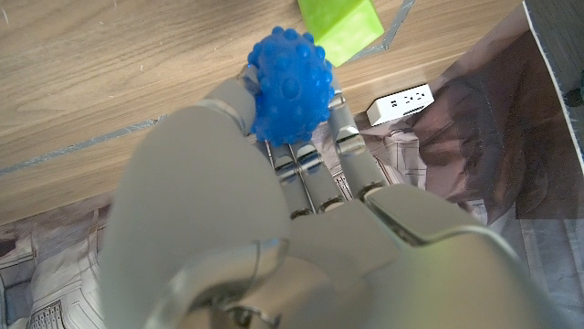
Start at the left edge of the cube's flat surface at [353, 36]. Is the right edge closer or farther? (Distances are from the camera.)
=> Farther
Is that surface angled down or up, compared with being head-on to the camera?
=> Down
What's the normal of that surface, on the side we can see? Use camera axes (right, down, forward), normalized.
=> x=0.25, y=0.94, z=-0.22
